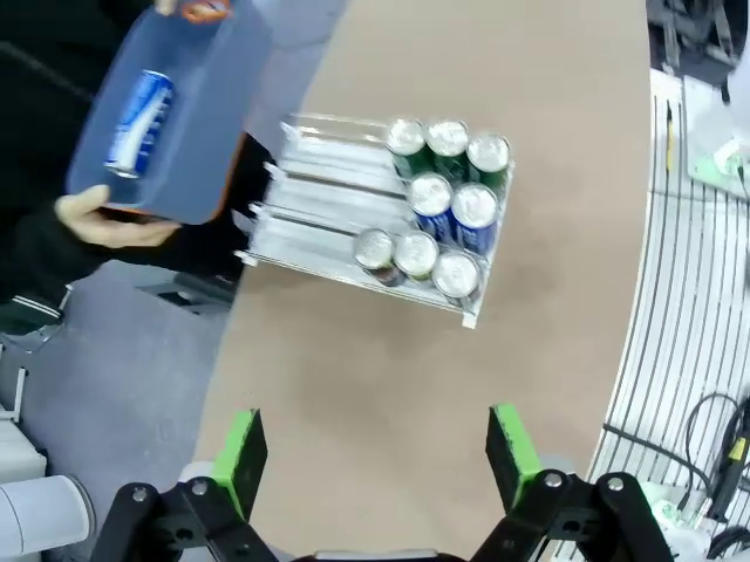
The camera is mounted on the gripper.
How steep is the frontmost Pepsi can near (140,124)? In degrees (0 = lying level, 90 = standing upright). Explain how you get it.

Ends: lower (124,177); upper (160,73)
Axis, upper to lower (right, down, forward): (-0.19, 0.98, -0.07)
Up: (-0.23, -0.17, -0.96)
Result: 3°.

